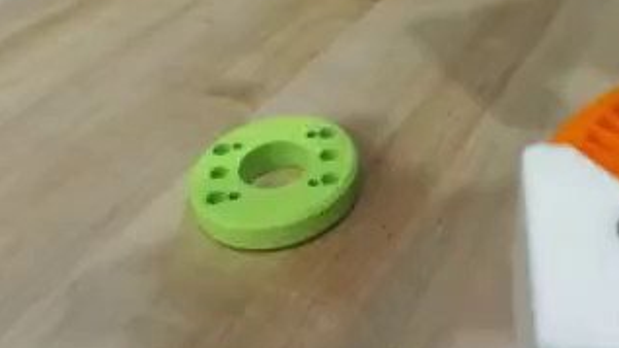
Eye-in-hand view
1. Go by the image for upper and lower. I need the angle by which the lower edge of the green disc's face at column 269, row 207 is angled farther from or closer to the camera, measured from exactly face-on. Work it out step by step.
Normal (right, down, forward): (-0.15, -0.72, -0.68)
Result: Closer by 45 degrees.
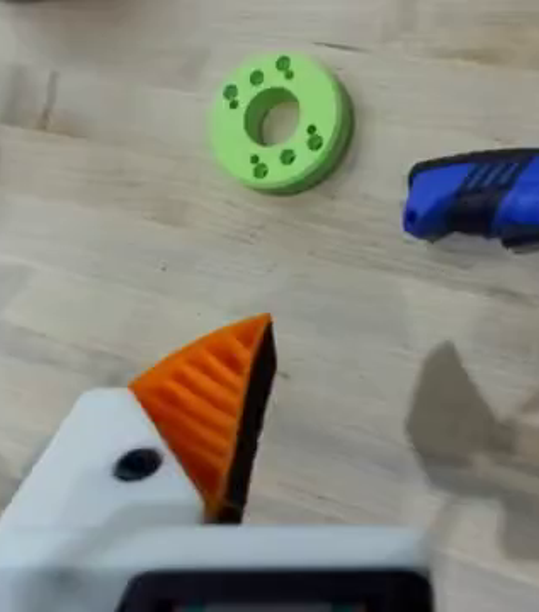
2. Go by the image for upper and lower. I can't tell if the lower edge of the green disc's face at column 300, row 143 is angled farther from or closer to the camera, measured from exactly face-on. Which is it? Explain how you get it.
Normal (right, down, forward): (-0.45, -0.10, -0.89)
Result: Closer.
